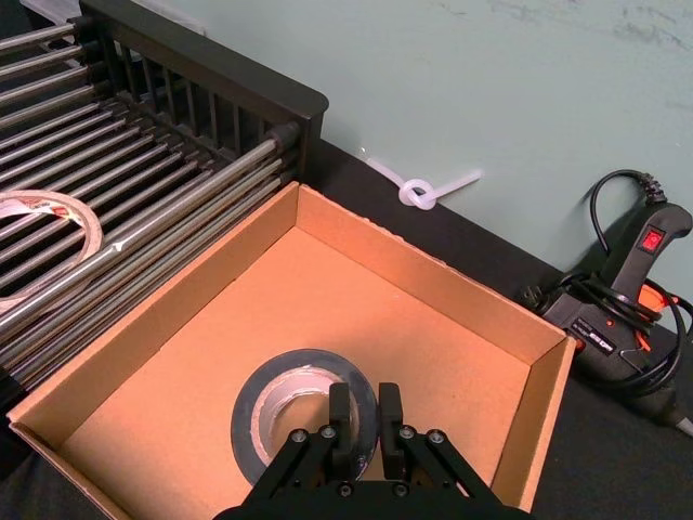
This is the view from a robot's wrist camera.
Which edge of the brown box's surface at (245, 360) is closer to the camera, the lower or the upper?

Lower.

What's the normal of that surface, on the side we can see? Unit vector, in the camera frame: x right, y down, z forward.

[0.14, -0.64, -0.75]

